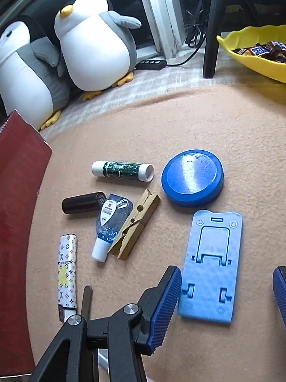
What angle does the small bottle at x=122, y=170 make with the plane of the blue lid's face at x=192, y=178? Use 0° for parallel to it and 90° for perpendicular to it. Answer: 1°.
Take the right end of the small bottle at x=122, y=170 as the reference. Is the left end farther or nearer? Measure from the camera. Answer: Farther.
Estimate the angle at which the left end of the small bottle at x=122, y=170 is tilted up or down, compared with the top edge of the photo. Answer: Up by 5°.
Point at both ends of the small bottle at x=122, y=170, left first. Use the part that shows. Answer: x=91, y=168 and x=154, y=173
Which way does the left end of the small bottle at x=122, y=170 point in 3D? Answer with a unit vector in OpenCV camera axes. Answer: [-0.83, -0.13, 0.54]
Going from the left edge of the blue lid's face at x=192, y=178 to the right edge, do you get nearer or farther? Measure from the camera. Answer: Nearer.
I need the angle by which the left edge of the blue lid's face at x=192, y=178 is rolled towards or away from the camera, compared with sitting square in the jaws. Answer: Away by 3°.
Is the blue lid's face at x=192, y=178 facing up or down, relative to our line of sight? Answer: Up.
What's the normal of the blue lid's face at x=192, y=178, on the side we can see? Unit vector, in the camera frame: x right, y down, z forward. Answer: [-0.42, -0.44, -0.79]
